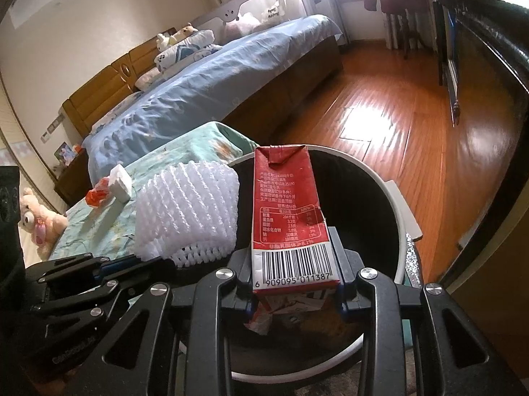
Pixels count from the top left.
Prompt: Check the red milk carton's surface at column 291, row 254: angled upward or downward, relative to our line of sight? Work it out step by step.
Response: Normal (right, down, forward): (-0.08, -0.67, -0.74)
Result: Up.

